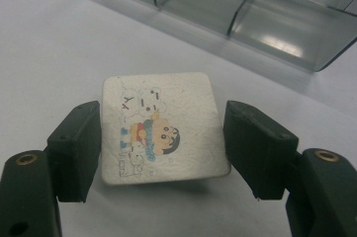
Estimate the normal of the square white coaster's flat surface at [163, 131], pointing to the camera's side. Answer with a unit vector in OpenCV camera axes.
[0.14, -0.42, -0.90]
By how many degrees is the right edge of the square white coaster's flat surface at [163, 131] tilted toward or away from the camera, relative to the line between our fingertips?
0°
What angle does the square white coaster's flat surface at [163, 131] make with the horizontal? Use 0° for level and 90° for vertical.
3°
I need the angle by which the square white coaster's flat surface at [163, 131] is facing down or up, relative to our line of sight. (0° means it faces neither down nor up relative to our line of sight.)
21° up
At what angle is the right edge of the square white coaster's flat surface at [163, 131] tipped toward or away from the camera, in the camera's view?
5° away
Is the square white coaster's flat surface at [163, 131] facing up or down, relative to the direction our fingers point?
up
